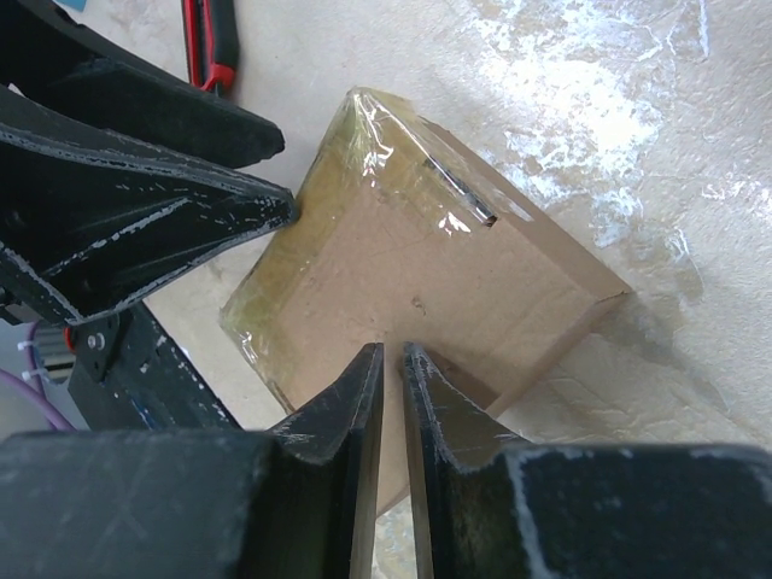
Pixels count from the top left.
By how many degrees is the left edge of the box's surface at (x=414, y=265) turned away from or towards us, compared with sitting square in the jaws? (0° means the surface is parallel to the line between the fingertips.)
34° away

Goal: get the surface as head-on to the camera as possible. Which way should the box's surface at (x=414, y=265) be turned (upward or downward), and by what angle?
0°

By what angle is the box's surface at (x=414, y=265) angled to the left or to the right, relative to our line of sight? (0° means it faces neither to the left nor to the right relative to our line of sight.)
32° left

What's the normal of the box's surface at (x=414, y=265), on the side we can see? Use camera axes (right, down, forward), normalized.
[-0.57, 0.03, -0.82]

